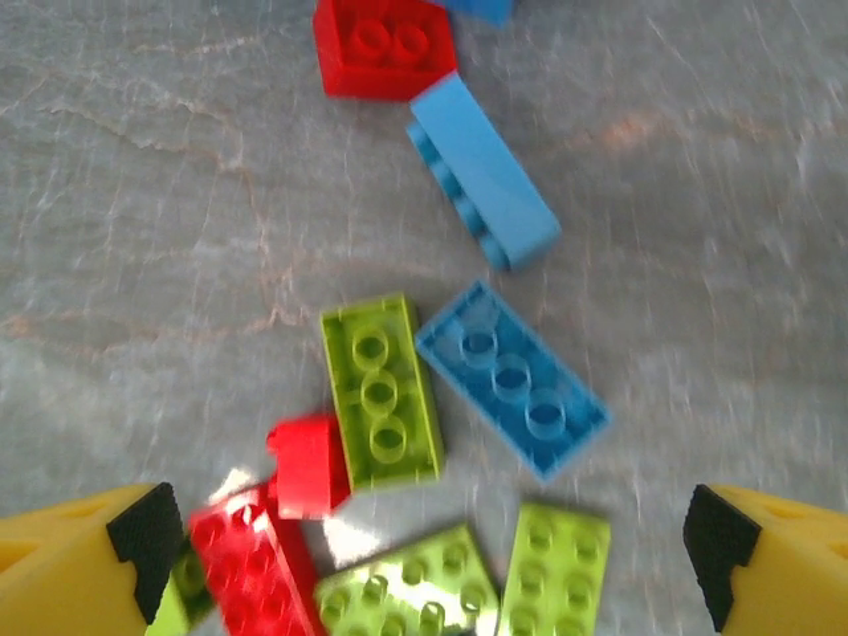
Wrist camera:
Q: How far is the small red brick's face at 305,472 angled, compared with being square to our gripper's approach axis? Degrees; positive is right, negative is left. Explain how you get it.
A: Normal (right, down, forward): [-0.17, -0.08, -0.98]
Fingers: [0.01, -0.44, 0.90]
Result: -10
